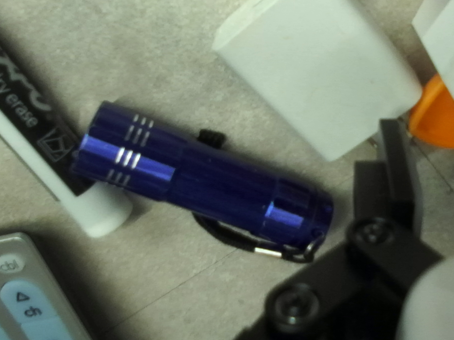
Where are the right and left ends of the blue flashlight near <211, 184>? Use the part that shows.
<328, 230> and <84, 135>
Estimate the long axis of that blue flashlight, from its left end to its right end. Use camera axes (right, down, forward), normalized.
x=0.90, y=0.38, z=0.21
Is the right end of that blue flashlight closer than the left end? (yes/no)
no
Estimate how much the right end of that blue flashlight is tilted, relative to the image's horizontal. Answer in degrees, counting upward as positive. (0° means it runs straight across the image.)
-21
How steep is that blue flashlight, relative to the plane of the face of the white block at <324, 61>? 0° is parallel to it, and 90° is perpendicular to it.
1°
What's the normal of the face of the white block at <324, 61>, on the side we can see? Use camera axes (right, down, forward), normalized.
x=-0.09, y=0.59, z=-0.81
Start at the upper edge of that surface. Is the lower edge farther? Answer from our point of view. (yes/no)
yes
